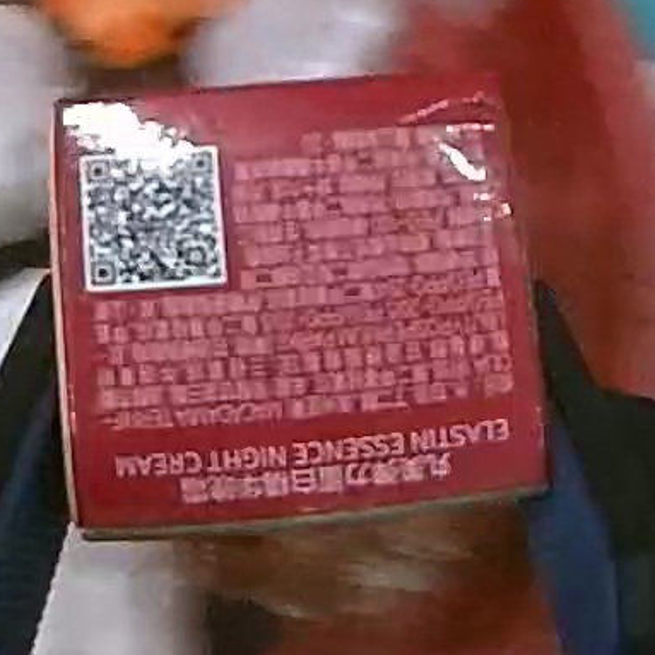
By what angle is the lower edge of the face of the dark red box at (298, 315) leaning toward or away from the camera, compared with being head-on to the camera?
5 deg toward
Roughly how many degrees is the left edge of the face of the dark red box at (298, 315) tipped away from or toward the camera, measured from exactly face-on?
2 deg toward
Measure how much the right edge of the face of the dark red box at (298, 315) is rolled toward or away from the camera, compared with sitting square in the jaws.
1 deg away
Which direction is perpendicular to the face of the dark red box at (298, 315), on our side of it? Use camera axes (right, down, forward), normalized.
(0.06, -0.08, -1.00)
